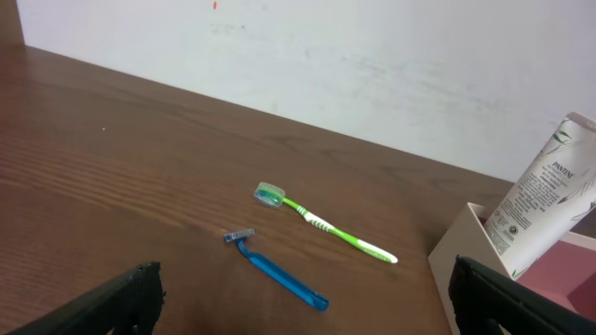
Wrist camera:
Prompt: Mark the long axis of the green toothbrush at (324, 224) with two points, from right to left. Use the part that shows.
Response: (395, 264) and (257, 187)

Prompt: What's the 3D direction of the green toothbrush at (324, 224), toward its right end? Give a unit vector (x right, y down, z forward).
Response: [0.86, 0.45, -0.26]

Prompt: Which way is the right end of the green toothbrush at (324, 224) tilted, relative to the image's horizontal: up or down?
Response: Down.

